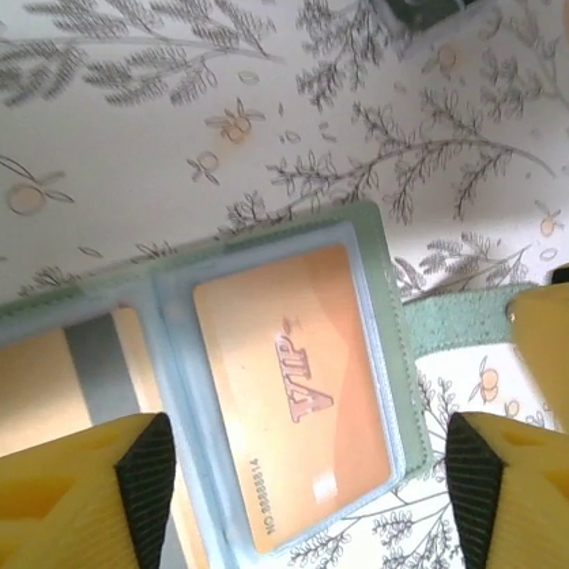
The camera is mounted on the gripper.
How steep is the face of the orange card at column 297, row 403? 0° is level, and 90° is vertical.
2°
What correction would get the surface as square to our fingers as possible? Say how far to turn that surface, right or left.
Turn it 32° left
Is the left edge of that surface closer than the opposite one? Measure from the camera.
Yep
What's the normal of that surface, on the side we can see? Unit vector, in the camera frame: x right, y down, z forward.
[0.46, 0.05, -0.89]
